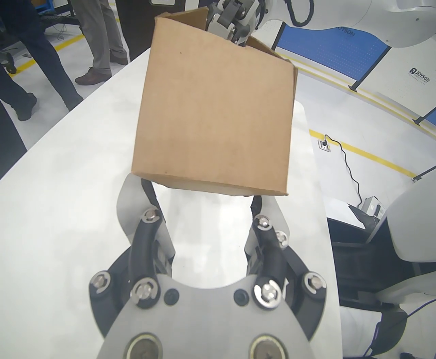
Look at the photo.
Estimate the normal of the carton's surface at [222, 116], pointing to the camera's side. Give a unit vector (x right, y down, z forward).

(0.21, -0.10, -0.97)

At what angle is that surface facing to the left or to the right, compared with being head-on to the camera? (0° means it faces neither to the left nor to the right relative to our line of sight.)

to the right by 15°

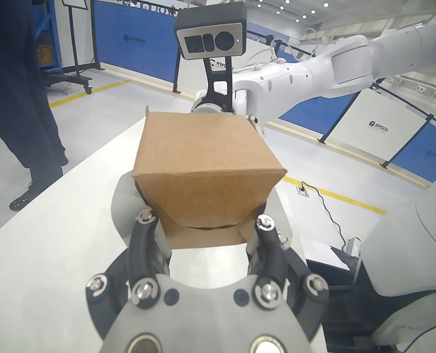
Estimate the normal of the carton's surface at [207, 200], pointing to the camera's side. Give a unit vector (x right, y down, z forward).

(0.15, 0.65, -0.74)

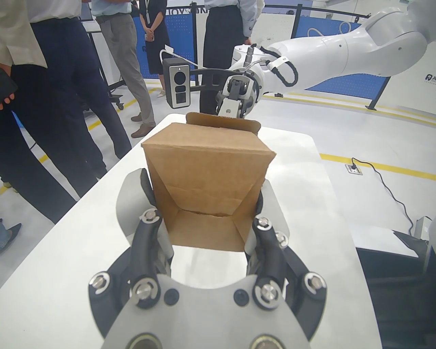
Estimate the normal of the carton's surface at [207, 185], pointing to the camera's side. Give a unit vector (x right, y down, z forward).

(0.00, 0.55, -0.84)

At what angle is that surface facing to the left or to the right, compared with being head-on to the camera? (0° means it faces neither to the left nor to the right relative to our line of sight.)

to the left by 3°

